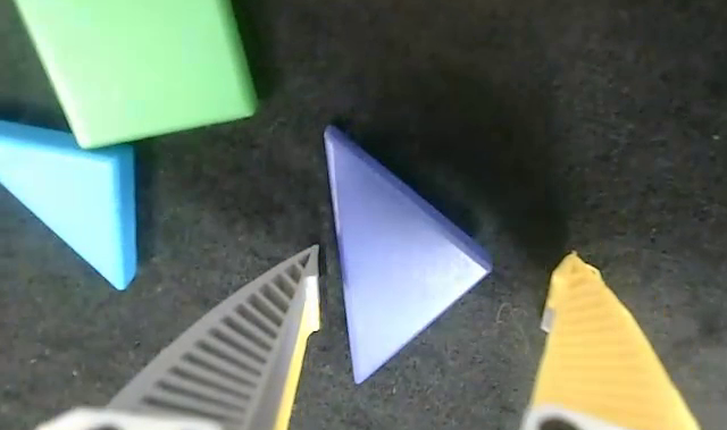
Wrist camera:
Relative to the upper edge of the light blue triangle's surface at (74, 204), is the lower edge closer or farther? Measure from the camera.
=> farther
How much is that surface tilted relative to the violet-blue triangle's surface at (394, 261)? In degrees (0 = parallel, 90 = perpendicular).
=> 0°
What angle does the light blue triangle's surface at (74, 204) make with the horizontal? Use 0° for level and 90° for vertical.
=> 3°
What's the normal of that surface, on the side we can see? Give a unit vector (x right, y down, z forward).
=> x=0.01, y=0.43, z=-0.90
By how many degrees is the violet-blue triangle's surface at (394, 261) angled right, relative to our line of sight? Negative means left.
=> 4
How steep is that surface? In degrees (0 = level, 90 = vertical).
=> 3°
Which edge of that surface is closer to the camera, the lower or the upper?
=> upper
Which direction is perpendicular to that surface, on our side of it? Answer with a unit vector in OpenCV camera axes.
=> x=0.01, y=0.43, z=-0.90
